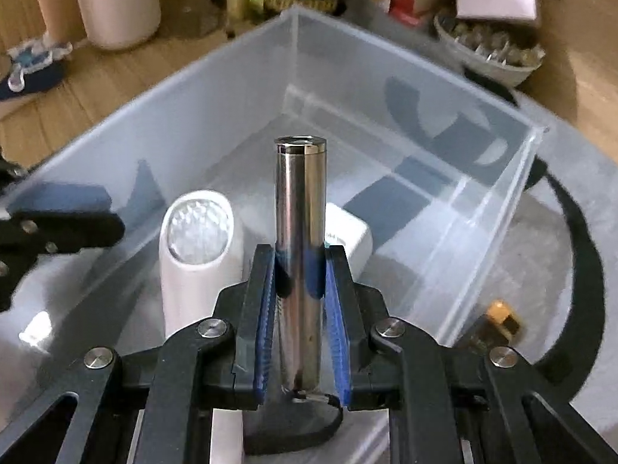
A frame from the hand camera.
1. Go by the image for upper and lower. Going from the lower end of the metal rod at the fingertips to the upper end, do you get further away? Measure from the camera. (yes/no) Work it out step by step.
Ends: upper (299, 136); lower (300, 393)
Axis, lower to upper (right, down, forward): (0.00, -0.95, -0.30)
Result: No.
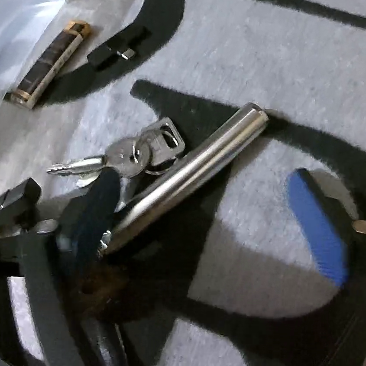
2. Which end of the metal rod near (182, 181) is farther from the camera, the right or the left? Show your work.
Ends: right (262, 109); left (100, 248)
Axis, left to right (right, down, forward): (0.75, -0.65, 0.12)
Result: Right.
